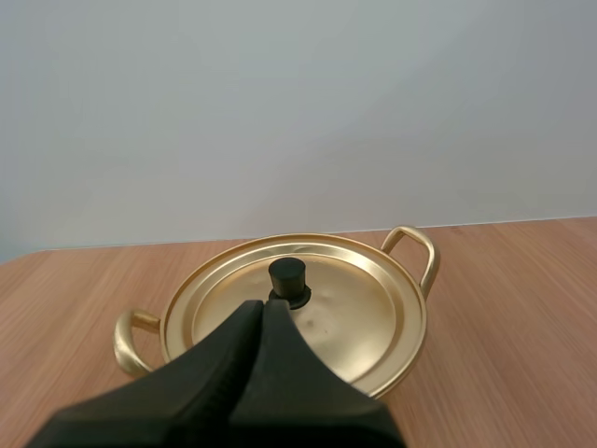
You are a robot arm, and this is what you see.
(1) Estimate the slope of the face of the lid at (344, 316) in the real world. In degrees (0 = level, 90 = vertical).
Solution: 3°
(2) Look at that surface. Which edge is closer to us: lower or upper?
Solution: the lower edge
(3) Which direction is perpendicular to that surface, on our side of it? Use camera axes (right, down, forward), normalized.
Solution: [-0.01, -0.89, -0.46]
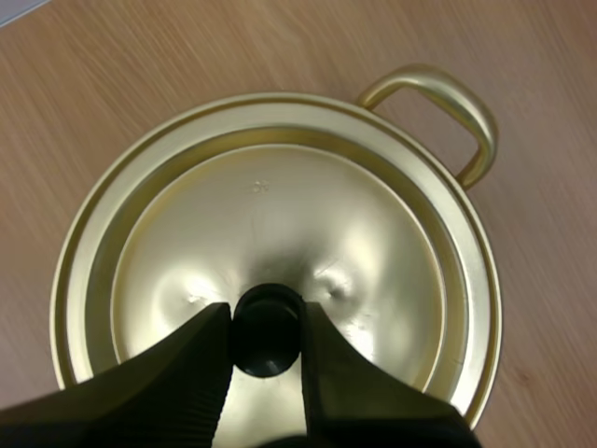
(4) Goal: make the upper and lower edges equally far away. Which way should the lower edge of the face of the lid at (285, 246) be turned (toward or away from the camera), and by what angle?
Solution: turn it 9° toward the camera
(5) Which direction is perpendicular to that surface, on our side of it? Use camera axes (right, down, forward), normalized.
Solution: [-0.04, 0.10, -0.99]
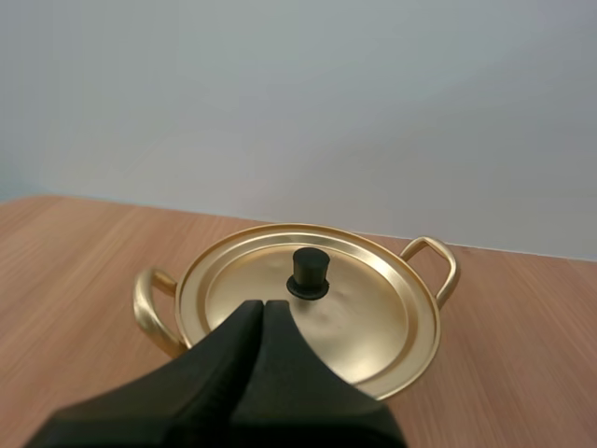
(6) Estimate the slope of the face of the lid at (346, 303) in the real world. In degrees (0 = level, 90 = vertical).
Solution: 2°
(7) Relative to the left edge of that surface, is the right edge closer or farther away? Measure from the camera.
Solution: farther away
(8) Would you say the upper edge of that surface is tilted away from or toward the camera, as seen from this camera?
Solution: away from the camera
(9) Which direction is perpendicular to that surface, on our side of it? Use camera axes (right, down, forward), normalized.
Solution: [0.12, -0.87, -0.48]
